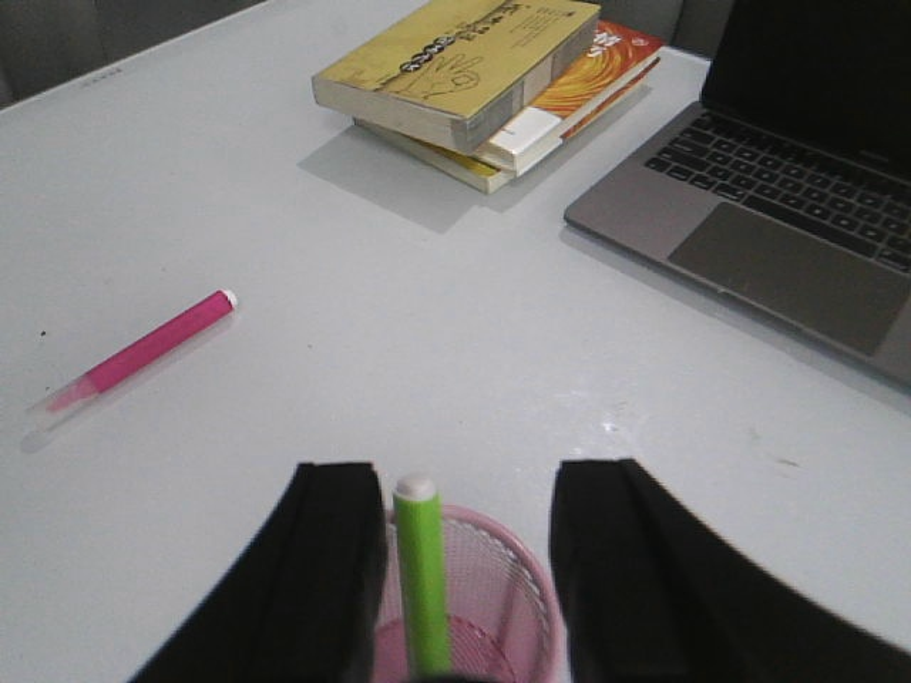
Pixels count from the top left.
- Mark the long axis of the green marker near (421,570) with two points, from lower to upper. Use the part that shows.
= (428,676) and (416,474)
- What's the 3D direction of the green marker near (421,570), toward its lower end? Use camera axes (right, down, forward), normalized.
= (0.04, 0.95, 0.32)
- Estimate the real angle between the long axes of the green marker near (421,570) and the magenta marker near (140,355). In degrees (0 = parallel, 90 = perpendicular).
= 69 deg.
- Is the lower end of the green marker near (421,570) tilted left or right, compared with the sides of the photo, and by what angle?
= 3 deg right.
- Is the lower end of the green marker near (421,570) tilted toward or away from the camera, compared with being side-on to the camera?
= Away.
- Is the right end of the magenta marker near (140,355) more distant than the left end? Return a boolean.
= True
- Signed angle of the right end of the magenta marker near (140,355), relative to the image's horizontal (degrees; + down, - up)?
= -32
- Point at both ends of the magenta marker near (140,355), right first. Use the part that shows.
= (234,295) and (34,422)
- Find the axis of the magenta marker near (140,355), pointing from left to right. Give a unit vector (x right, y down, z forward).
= (0.68, -0.56, 0.47)
